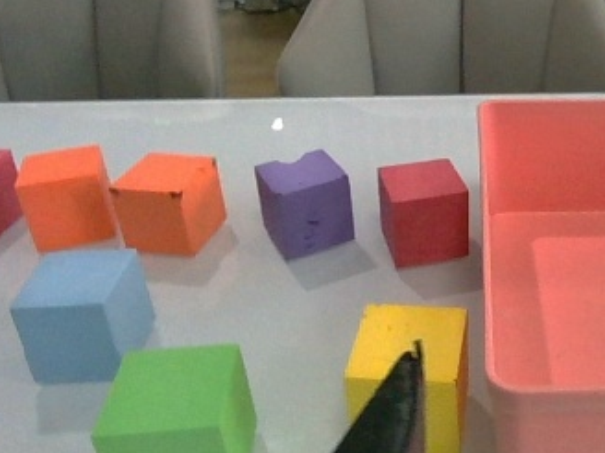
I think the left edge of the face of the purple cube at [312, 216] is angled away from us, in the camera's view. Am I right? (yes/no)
no
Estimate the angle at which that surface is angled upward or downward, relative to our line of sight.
down by 31°
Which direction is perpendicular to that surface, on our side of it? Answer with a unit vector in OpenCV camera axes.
(0.33, 0.50, -0.80)
